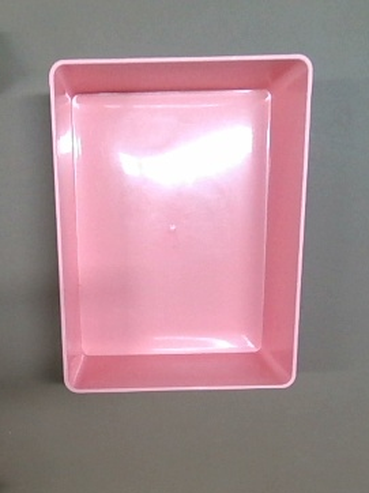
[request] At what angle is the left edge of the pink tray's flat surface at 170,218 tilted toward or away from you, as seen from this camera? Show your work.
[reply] Normal (right, down, forward): x=0.10, y=0.10, z=-0.99
Result: Toward by 5 deg.
